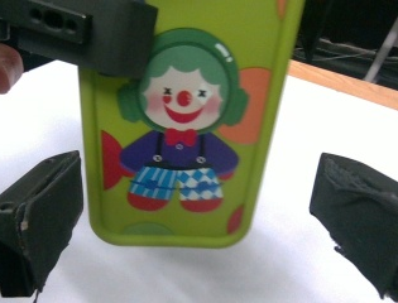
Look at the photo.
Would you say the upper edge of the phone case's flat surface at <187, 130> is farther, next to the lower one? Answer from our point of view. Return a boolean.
false
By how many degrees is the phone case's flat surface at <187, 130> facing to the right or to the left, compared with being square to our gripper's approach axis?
right by 1°
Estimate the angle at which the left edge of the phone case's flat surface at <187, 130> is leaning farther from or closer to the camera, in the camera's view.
closer by 5°
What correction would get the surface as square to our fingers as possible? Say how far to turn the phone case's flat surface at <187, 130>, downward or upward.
turn it up by 7°
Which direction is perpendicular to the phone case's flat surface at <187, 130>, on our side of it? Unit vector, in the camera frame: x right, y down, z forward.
(0.12, 0.42, -0.90)
